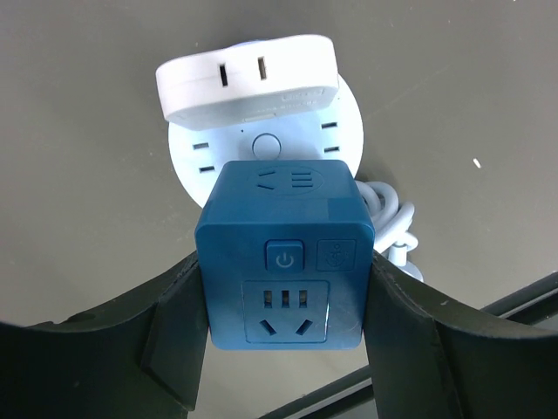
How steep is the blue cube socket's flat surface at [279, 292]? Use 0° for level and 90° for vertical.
4°

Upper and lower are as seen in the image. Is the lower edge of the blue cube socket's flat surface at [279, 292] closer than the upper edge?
nope

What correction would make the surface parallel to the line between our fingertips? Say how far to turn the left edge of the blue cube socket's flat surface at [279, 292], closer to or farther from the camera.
0°

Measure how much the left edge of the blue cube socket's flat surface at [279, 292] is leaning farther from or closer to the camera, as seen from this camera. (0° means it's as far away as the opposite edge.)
farther by 2°

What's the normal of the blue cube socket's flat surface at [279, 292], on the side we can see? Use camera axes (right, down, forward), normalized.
(-0.03, 0.40, -0.92)

